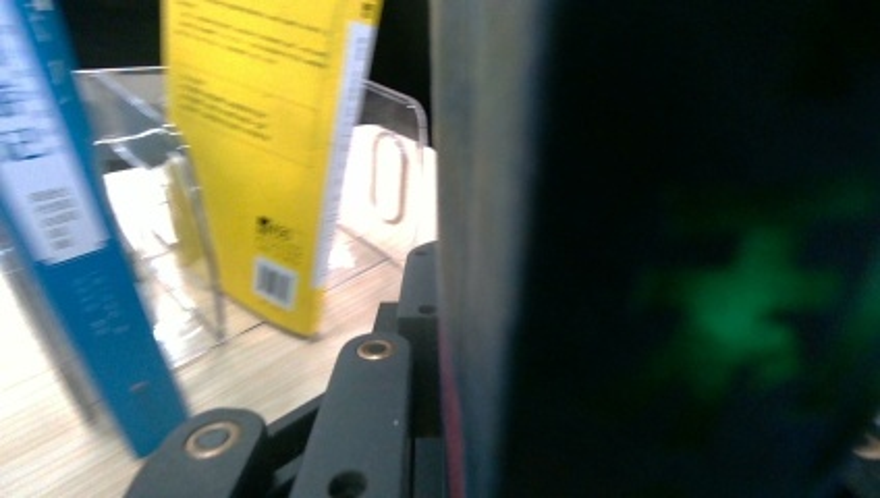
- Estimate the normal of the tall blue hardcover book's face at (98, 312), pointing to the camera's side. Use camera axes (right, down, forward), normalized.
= [0.61, 0.48, -0.63]
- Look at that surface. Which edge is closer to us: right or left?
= The left edge
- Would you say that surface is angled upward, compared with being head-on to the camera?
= No
